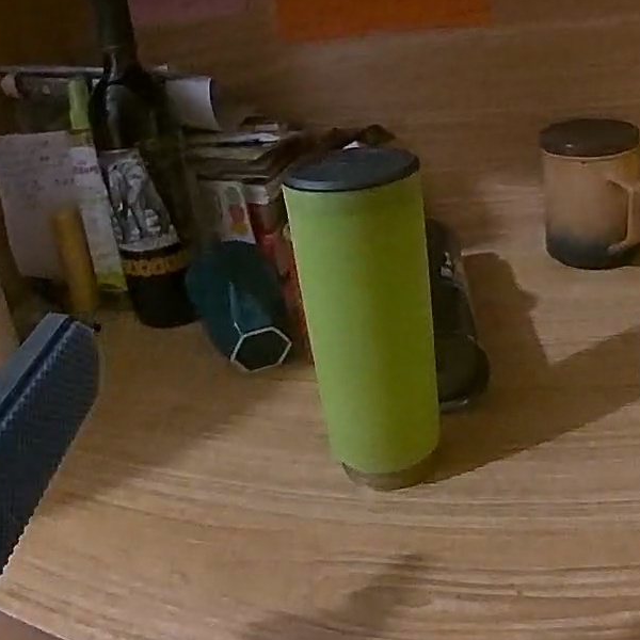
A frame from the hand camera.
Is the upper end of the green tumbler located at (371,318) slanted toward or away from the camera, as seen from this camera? toward
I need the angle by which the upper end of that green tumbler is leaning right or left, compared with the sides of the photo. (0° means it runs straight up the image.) 6° left
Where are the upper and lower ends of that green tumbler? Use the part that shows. (352,147) and (390,488)
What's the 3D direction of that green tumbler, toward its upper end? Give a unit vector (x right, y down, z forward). (-0.12, -0.86, -0.50)
